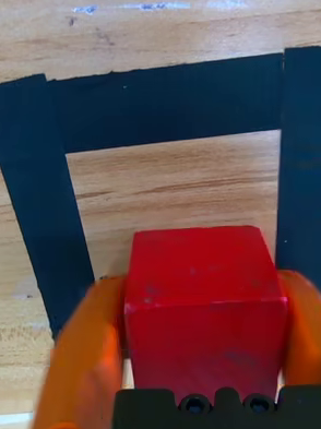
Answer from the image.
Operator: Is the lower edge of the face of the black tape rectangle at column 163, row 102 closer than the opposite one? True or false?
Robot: false
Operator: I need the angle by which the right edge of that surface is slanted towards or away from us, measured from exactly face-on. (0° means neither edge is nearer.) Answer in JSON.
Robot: {"direction": "none", "degrees": 0}
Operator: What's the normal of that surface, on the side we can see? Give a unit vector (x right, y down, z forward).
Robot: x=0.00, y=0.43, z=-0.90
